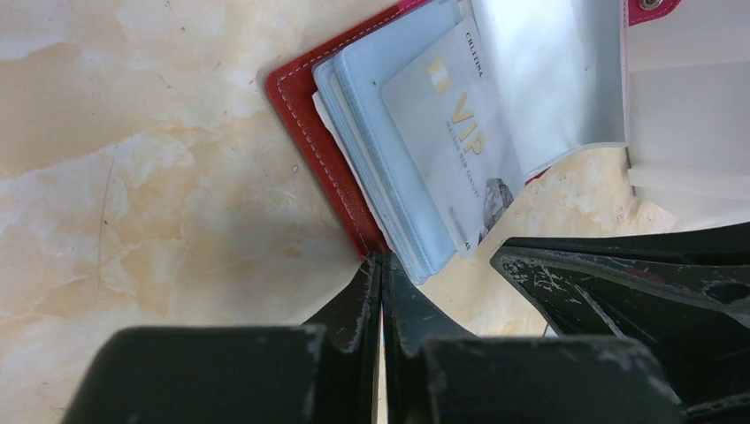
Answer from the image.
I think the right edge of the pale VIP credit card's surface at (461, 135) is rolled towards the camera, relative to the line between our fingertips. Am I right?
No
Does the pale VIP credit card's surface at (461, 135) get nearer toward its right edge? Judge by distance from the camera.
No
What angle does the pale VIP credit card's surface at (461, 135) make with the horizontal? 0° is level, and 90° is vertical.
3°
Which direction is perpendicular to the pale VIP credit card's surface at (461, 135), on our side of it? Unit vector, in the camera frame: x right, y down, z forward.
(0.60, 0.17, -0.78)
